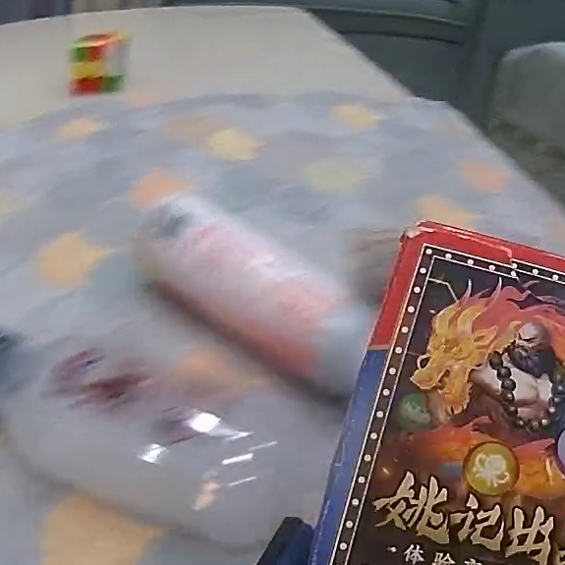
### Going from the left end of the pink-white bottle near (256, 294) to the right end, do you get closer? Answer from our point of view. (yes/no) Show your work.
Ends: right (365, 369); left (149, 218)
Axis, left to right (right, down, forward): (0.73, 0.49, -0.48)
Result: Yes

